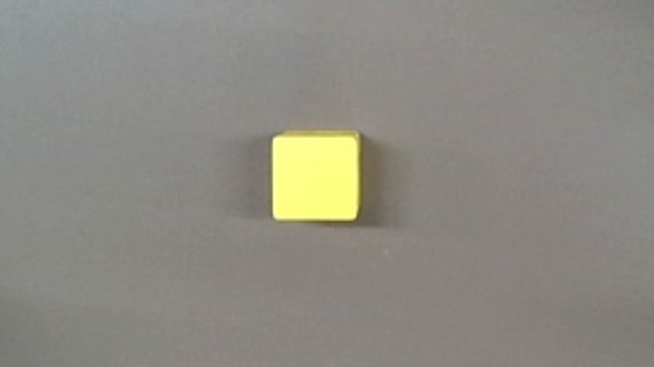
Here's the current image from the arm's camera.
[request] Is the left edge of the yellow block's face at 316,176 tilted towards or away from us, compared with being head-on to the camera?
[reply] Away from us.
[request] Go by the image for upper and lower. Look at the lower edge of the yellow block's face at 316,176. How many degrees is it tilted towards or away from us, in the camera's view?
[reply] Away from us by 7°.
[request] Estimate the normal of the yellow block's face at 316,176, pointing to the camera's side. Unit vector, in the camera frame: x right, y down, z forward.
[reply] x=-0.14, y=0.13, z=-0.98
